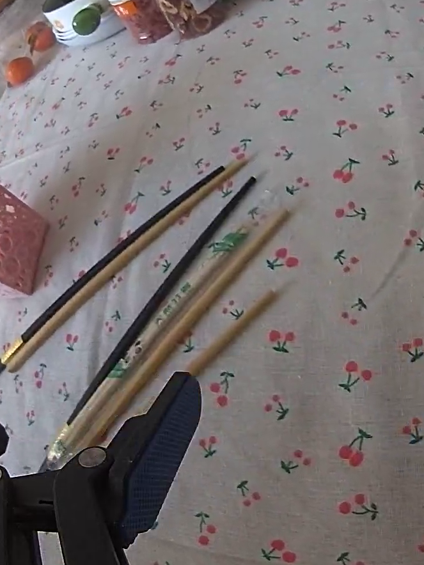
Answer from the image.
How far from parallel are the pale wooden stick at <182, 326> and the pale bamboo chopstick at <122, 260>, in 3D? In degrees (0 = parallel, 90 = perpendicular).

12 degrees.

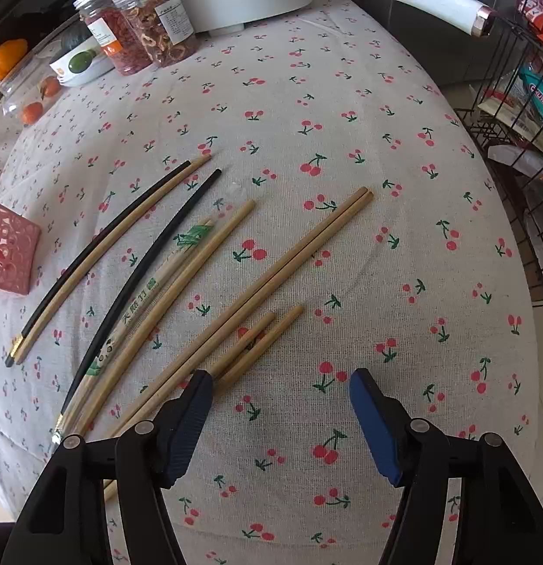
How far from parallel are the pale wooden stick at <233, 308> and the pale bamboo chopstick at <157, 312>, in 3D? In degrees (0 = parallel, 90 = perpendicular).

6 degrees.

